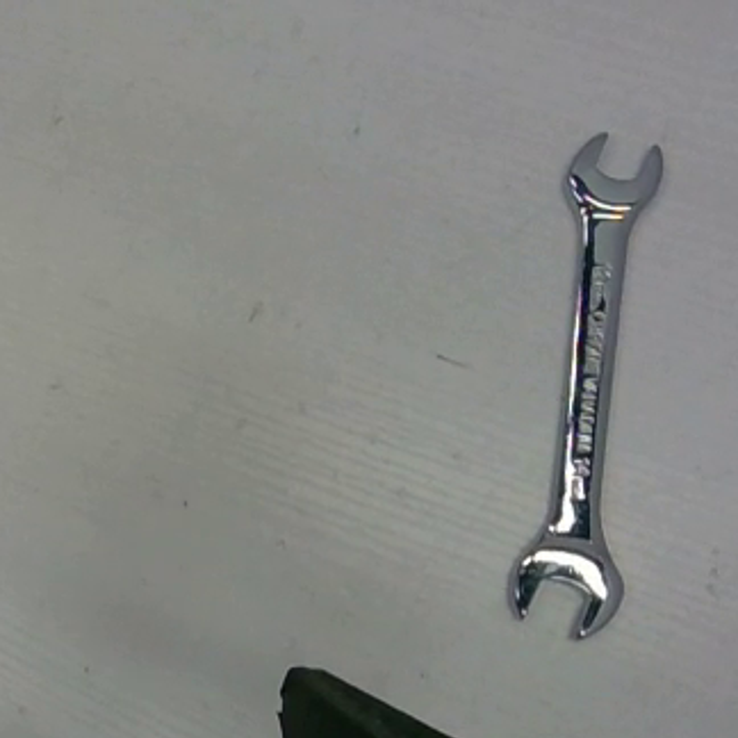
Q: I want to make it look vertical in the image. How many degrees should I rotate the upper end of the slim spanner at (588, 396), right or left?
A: Turn it 7 deg left
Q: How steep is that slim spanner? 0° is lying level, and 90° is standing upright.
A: 0 deg
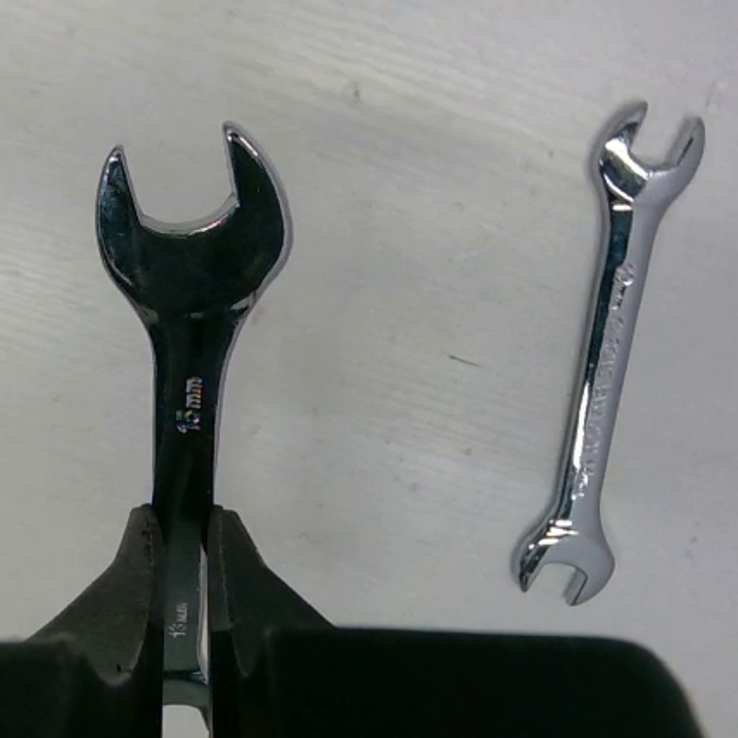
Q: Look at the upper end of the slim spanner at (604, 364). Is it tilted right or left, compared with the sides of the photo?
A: Right
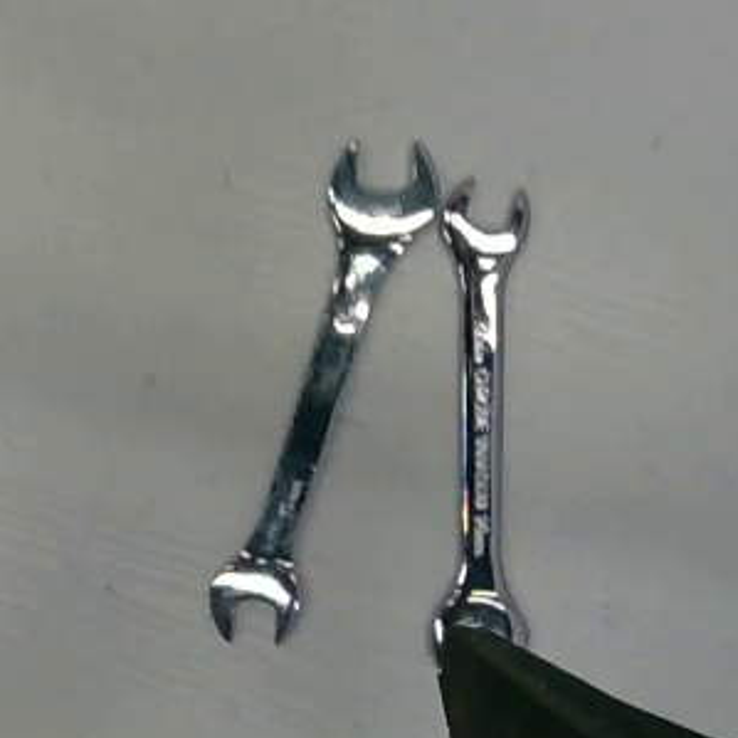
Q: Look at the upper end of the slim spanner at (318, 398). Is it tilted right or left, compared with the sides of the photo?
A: Right
